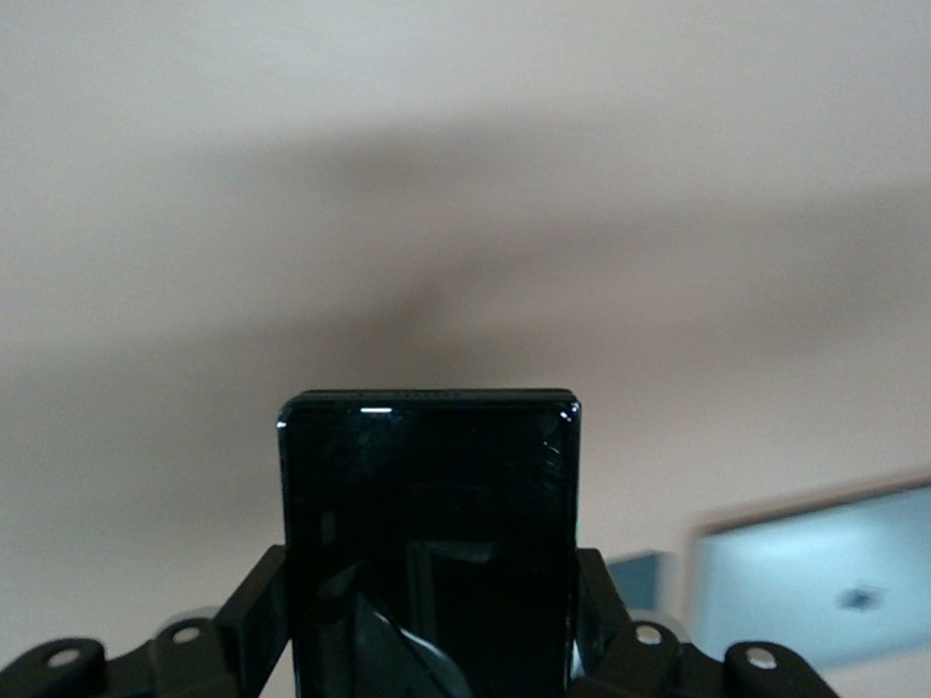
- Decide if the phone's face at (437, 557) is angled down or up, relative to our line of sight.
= Down.
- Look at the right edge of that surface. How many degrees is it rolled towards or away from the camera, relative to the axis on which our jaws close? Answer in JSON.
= {"direction": "towards", "degrees": 2}
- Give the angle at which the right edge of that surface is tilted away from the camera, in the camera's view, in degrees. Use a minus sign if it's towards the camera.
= -6
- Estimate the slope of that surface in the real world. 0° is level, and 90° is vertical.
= 19°.
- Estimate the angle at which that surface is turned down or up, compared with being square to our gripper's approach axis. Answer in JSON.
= {"direction": "down", "degrees": 5}
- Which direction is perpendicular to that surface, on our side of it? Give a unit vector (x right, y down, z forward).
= [-0.04, 0.16, -0.99]
